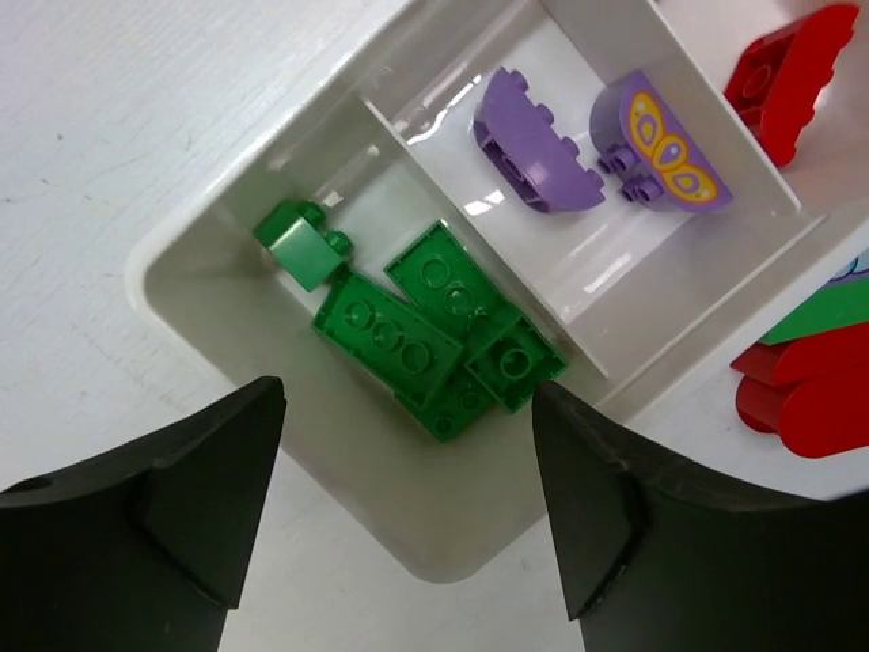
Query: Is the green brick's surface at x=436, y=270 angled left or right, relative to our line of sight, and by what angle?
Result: 0 deg
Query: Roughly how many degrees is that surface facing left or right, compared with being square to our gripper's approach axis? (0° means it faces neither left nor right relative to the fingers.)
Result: left by 1 deg
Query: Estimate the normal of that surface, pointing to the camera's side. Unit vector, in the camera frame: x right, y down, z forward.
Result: x=0.00, y=0.19, z=-0.98
